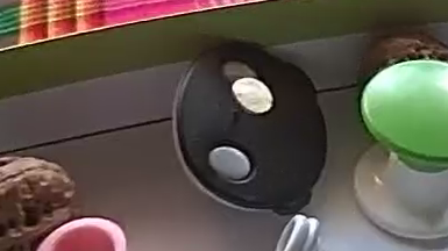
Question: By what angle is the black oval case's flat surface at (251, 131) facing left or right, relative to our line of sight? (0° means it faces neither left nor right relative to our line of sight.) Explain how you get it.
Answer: Normal (right, down, forward): (0.28, -0.40, -0.87)
Result: right by 20°

